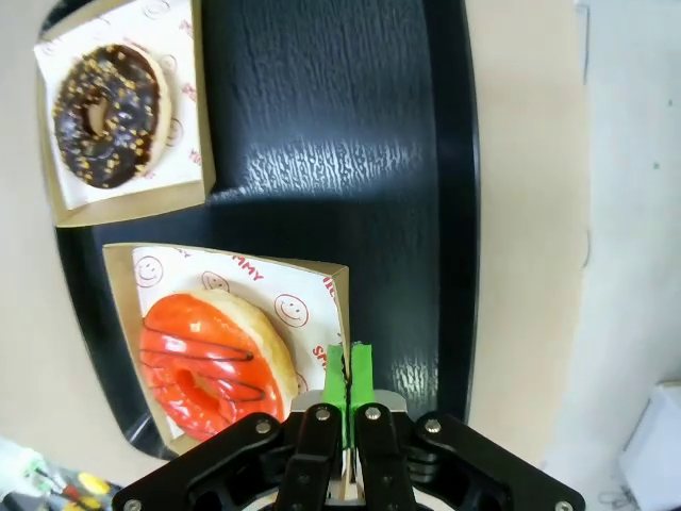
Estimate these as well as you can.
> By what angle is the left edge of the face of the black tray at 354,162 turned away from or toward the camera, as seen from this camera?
5 deg away from the camera.
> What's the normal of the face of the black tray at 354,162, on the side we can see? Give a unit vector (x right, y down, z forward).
x=-0.12, y=0.28, z=-0.95
